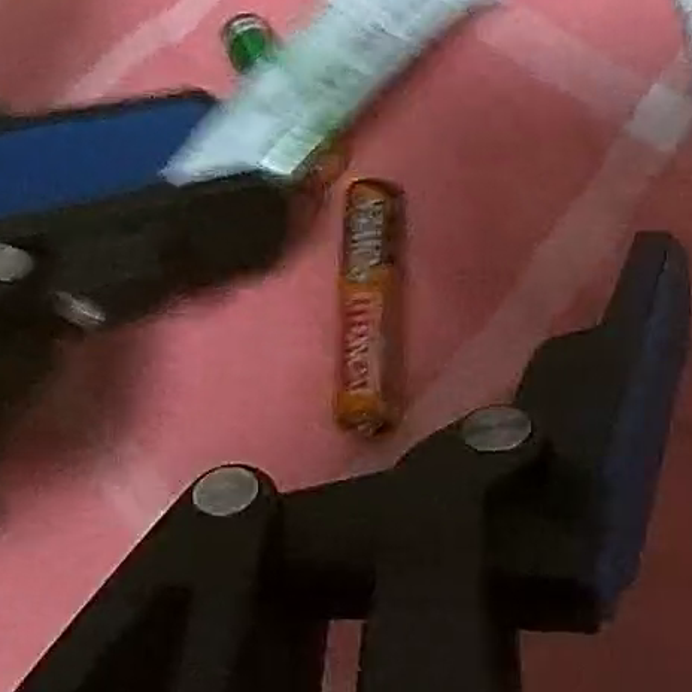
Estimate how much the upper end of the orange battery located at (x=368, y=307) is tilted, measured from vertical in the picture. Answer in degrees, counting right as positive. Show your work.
Ends: upper (x=377, y=180); lower (x=365, y=434)
Result: 3
